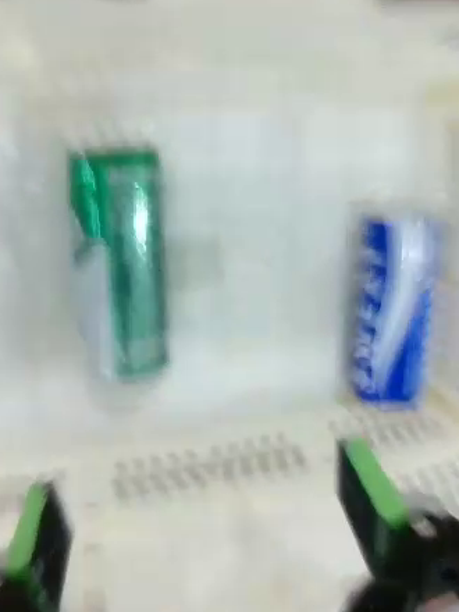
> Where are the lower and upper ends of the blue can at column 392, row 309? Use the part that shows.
column 378, row 406 and column 400, row 211
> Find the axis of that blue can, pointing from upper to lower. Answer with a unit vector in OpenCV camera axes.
(-0.03, 0.97, 0.25)
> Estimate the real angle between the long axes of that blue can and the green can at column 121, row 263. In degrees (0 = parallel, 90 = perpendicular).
2 degrees
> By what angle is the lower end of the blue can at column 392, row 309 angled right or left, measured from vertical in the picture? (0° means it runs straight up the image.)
left by 6 degrees
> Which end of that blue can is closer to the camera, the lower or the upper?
upper
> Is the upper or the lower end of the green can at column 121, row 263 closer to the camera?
upper
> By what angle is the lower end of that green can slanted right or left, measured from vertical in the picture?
right by 3 degrees
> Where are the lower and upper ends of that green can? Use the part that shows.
column 127, row 379 and column 117, row 148
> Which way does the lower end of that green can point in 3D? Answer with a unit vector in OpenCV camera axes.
(-0.01, 0.96, 0.28)
